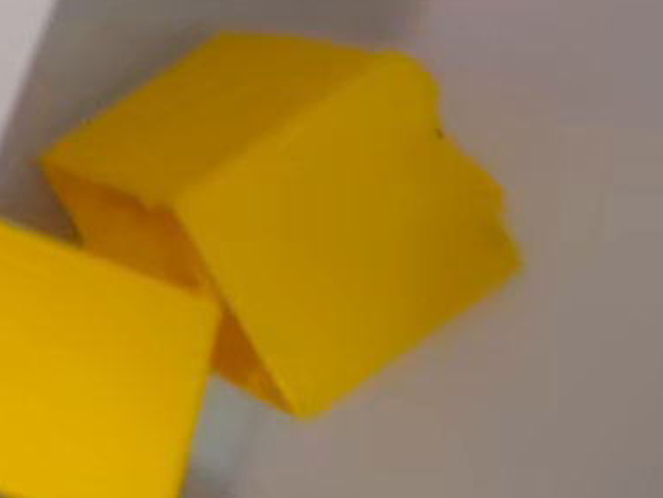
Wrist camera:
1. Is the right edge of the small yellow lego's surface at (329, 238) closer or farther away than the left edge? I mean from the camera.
farther away
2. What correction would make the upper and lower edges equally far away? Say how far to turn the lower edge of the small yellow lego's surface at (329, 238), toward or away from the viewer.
turn it 12 degrees toward the viewer
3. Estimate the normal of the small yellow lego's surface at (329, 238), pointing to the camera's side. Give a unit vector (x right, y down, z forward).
x=0.64, y=0.16, z=-0.75
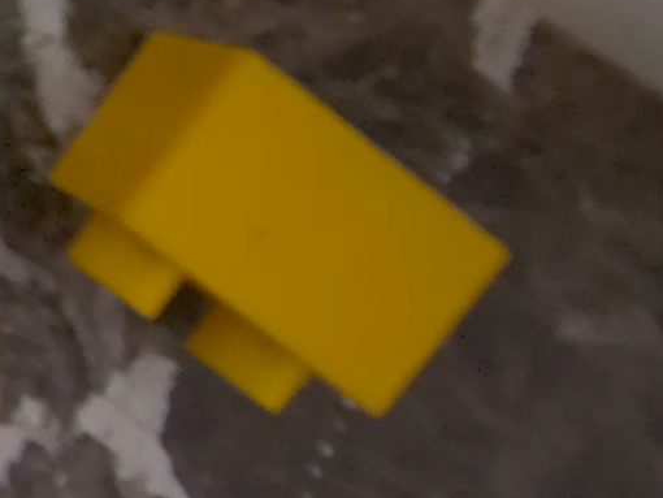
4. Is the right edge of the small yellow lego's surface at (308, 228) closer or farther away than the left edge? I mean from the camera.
farther away
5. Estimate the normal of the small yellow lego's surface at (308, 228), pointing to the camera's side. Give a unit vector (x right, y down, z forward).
x=0.59, y=0.29, z=-0.75
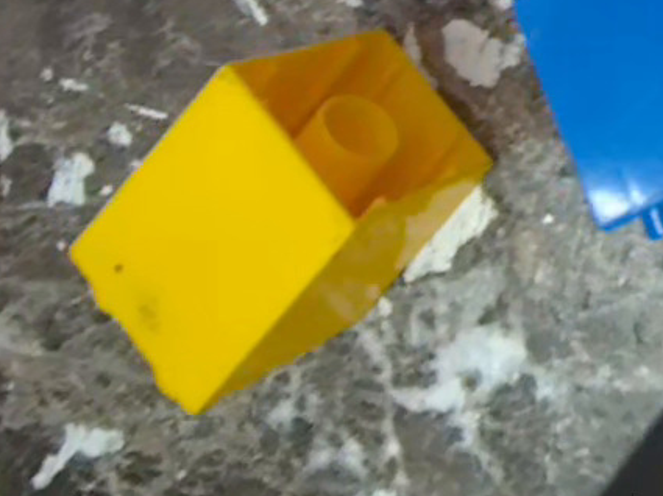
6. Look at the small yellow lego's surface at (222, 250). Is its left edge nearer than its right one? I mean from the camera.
no
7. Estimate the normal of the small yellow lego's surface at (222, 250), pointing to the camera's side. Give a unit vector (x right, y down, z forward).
x=-0.65, y=0.26, z=-0.72
